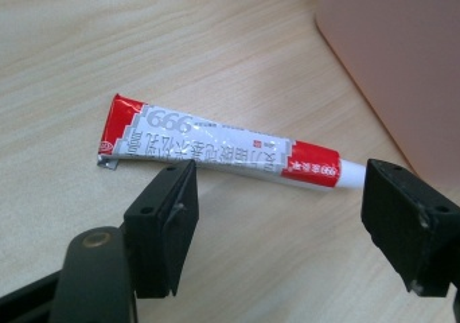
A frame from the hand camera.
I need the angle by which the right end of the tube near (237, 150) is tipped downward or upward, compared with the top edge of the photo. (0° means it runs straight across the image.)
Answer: 11° downward
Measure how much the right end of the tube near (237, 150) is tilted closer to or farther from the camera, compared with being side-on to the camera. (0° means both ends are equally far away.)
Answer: 7° farther from the camera
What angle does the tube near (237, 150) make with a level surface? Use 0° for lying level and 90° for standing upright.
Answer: 6°
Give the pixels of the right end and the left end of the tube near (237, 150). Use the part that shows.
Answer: (364, 175) and (103, 124)
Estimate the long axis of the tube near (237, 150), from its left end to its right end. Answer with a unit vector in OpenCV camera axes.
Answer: x=0.98, y=0.19, z=0.09
